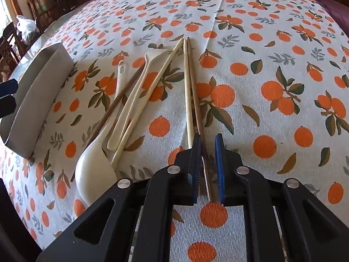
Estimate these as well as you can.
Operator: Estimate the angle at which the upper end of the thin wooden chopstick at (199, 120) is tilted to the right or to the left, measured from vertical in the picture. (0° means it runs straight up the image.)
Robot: Left by 9 degrees.
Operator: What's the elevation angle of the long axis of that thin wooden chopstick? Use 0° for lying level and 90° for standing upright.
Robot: 1 degree.
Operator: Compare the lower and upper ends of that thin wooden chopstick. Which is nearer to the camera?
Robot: Lower.
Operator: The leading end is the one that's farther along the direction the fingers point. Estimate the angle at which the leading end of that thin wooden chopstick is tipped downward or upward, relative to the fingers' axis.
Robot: Up by 40 degrees.
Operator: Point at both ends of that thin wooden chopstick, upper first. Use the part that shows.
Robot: (187, 37) and (212, 202)
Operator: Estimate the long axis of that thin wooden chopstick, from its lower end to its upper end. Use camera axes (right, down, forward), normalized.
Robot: [-0.06, -0.91, 0.42]
